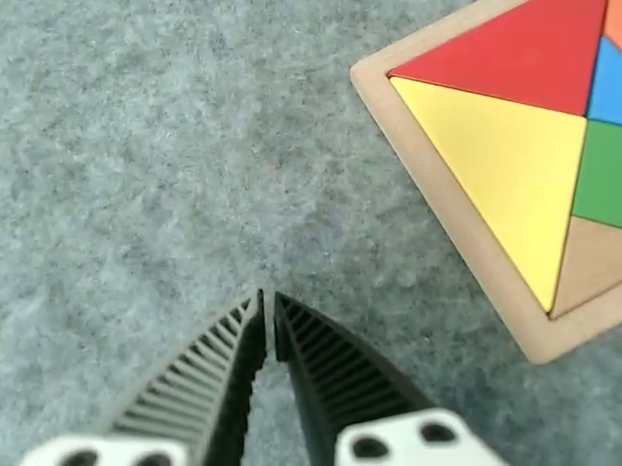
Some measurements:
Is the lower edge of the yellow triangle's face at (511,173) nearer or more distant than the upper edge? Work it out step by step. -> Normal (right, down, forward): (-0.10, -0.20, -0.97)
Result: Nearer
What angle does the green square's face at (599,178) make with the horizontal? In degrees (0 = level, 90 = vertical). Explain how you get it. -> Normal (right, down, forward): (-0.09, -0.21, -0.97)
Up: (-0.08, -0.23, -0.97)
Result: 1 degree
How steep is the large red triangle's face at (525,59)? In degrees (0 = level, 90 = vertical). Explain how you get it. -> Normal (right, down, forward): (-0.08, -0.23, -0.97)
Up: (-0.08, -0.23, -0.97)
Result: 0 degrees
